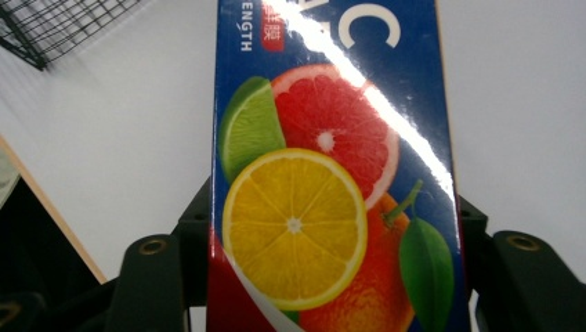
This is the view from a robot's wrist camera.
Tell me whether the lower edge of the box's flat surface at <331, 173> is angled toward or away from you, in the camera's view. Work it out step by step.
Normal (right, down, forward): (-0.03, -0.17, -0.98)
Result: Toward
